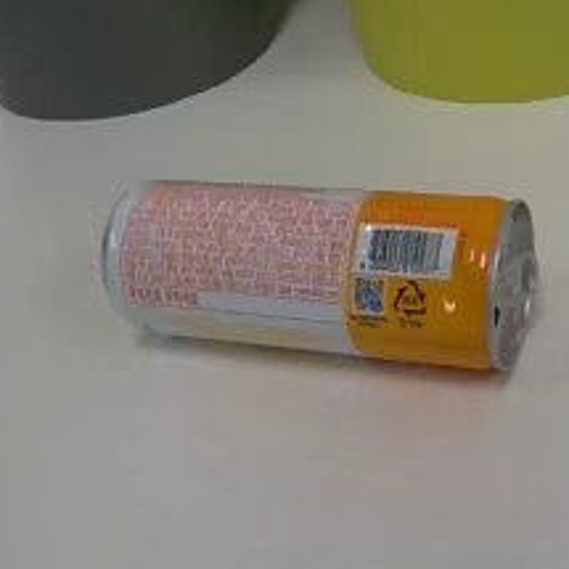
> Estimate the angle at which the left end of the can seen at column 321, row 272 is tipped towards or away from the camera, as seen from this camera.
24 deg away from the camera
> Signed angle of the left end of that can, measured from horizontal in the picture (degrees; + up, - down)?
5
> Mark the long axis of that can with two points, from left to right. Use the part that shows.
column 103, row 254 and column 535, row 291
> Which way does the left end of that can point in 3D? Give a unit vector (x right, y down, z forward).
x=-0.90, y=-0.08, z=0.43
